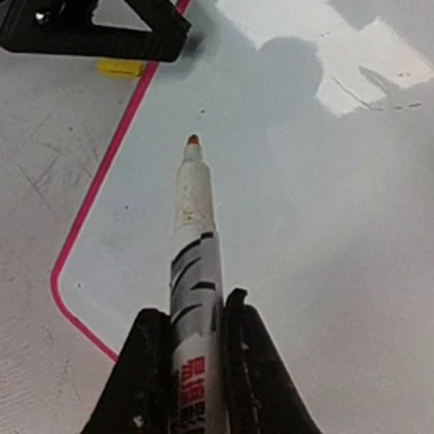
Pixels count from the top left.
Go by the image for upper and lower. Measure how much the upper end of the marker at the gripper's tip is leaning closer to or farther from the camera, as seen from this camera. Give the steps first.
Ends: upper (x=195, y=135); lower (x=197, y=433)
Axis, lower to upper (right, down, forward): x=-0.04, y=-0.70, z=0.71
Result: Farther from the camera by 42°.
